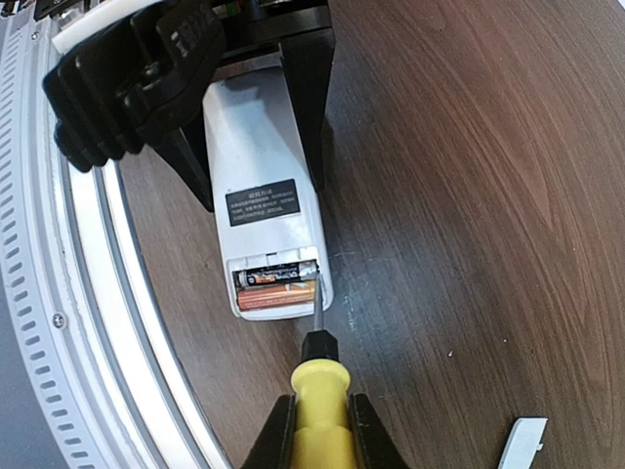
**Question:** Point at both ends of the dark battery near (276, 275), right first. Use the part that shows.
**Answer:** (317, 269) and (234, 280)

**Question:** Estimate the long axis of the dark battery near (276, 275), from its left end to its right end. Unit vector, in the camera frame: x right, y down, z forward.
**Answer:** [0.98, -0.14, -0.11]

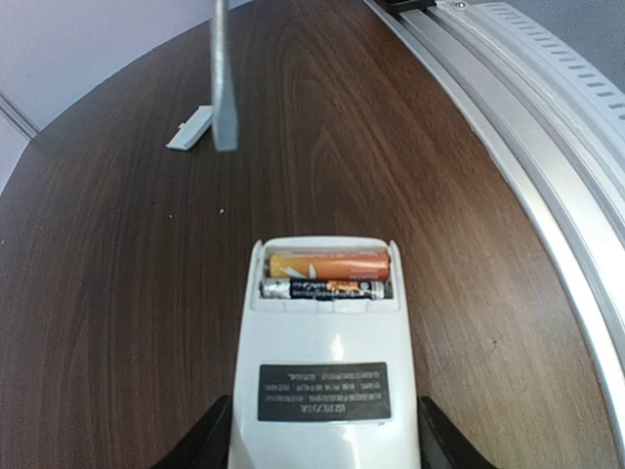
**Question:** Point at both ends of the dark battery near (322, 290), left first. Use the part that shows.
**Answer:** (261, 288) and (384, 290)

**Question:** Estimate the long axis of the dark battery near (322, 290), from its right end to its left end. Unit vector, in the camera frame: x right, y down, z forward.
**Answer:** [-1.00, 0.00, 0.07]

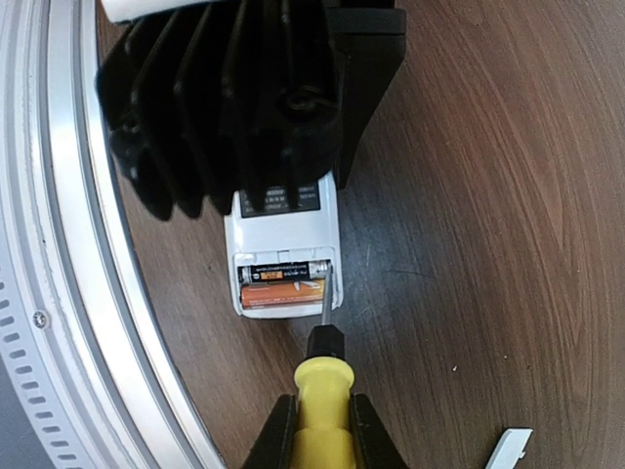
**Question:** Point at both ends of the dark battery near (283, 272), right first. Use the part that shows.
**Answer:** (328, 268) and (239, 276)

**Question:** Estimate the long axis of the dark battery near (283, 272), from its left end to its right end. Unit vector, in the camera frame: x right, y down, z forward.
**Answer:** [1.00, -0.09, 0.04]

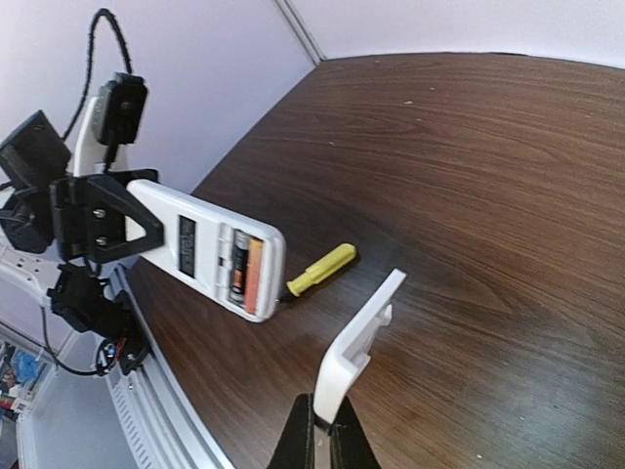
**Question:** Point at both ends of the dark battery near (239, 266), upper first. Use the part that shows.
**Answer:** (242, 230) and (236, 303)

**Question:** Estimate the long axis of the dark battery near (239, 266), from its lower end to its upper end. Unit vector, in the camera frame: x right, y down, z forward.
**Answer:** [0.16, -0.93, -0.33]

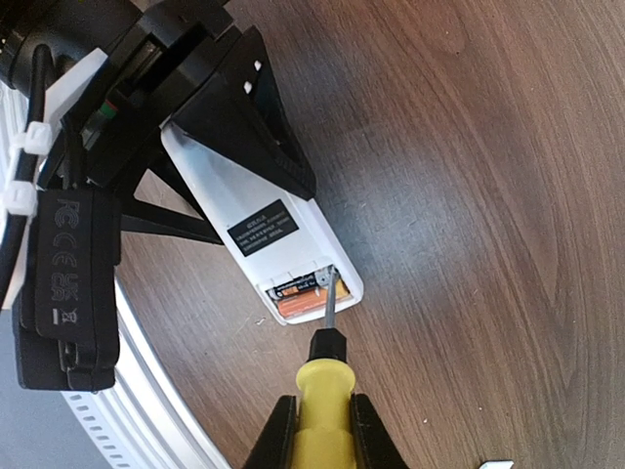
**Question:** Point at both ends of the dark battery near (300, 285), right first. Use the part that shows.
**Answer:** (332, 274) and (268, 296)

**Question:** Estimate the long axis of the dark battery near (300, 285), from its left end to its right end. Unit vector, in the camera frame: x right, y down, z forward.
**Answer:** [0.86, -0.35, -0.38]

